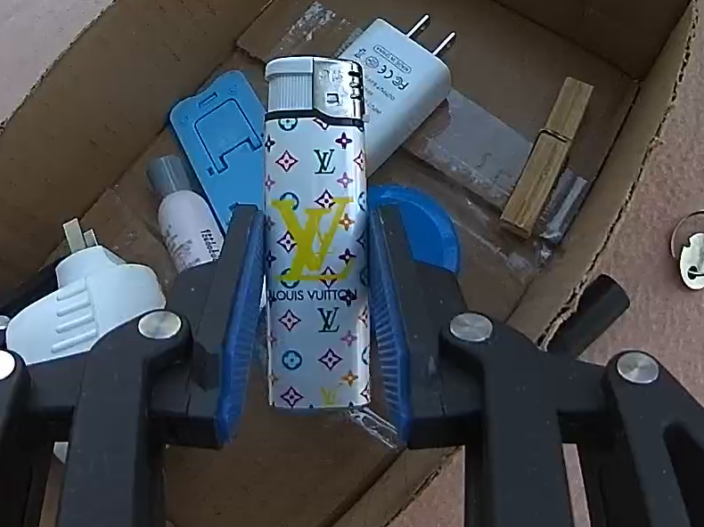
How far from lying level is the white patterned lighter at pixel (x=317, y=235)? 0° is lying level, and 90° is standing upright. 13 degrees
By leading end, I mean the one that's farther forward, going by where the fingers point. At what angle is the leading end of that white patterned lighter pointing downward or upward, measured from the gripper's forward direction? Up by 59 degrees
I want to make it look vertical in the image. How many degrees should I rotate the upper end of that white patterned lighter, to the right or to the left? Turn it left by 1 degree
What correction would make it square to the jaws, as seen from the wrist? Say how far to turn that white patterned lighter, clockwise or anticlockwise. Turn it anticlockwise by 1 degree
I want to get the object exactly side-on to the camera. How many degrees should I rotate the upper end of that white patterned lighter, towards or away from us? 0 degrees
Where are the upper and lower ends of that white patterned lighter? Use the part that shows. (x=319, y=57) and (x=315, y=410)
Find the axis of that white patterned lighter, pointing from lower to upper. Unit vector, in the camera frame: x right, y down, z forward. [0.00, -1.00, -0.05]
